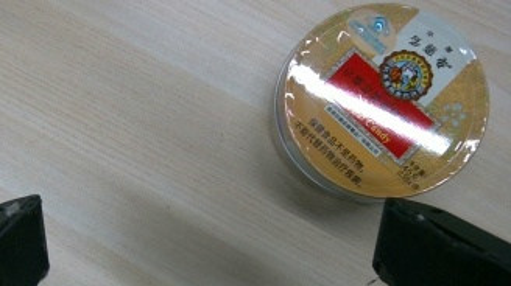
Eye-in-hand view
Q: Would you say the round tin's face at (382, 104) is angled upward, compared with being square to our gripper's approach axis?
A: yes
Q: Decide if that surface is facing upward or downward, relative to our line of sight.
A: up
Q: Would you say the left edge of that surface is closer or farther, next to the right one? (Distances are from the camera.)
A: closer
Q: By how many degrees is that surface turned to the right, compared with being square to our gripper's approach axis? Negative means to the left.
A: -3
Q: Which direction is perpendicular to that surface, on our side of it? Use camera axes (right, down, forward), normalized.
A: (0.18, -0.21, -0.96)
